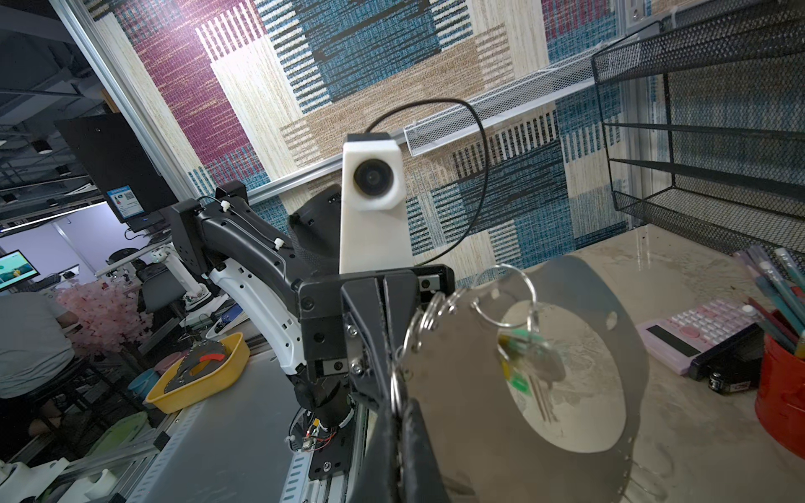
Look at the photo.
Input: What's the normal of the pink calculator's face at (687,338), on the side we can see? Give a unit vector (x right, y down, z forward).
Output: x=-0.34, y=-0.88, z=-0.33
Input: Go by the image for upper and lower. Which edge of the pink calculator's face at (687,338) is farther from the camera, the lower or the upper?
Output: Upper
